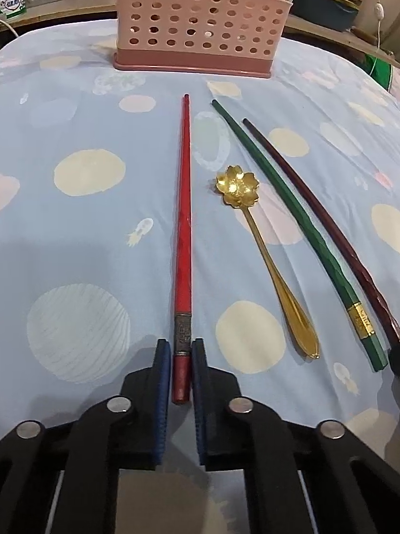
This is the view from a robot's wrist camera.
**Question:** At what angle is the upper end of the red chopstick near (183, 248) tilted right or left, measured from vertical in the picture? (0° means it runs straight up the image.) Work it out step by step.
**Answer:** Ends: upper (185, 94); lower (180, 404)
Result: right by 1°

